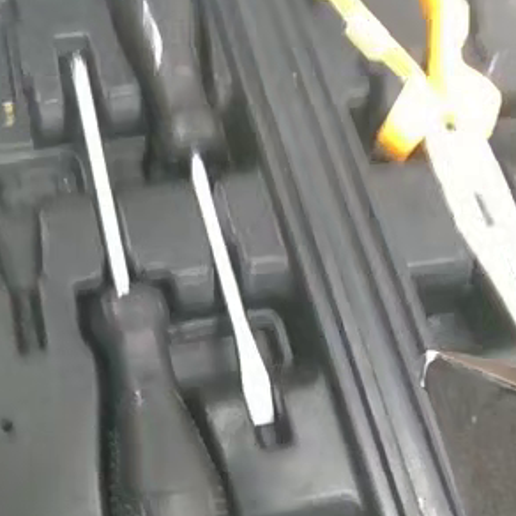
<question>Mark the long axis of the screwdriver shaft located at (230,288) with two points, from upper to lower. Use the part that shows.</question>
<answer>(192,153) and (267,424)</answer>
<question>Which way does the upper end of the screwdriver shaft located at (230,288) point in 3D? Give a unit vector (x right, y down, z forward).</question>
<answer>x=-0.27, y=-0.89, z=0.36</answer>
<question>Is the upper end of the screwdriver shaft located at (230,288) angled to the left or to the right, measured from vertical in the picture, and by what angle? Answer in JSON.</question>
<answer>{"direction": "left", "degrees": 16}</answer>
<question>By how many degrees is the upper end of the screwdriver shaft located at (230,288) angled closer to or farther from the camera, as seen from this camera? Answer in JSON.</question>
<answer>{"direction": "farther", "degrees": 20}</answer>
